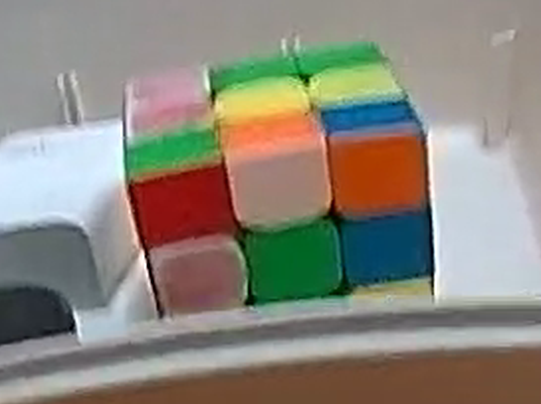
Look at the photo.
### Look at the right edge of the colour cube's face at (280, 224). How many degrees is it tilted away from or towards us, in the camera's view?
away by 6 deg

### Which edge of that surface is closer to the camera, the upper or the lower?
upper

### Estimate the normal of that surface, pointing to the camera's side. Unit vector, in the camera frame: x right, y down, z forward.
(0.09, 0.42, -0.91)

